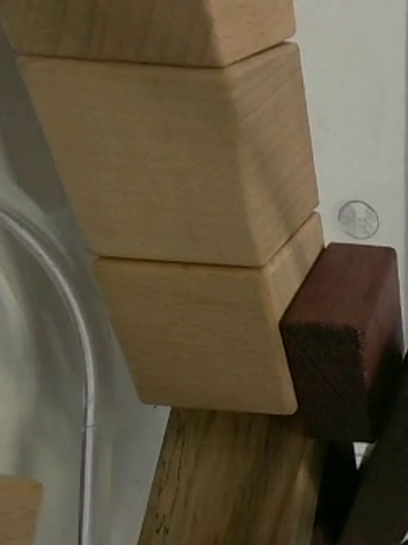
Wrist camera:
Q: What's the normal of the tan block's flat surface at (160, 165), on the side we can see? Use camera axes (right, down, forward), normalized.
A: [-0.34, 0.41, -0.84]
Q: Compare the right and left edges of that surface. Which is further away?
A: left
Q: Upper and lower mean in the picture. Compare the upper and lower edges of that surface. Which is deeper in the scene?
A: lower
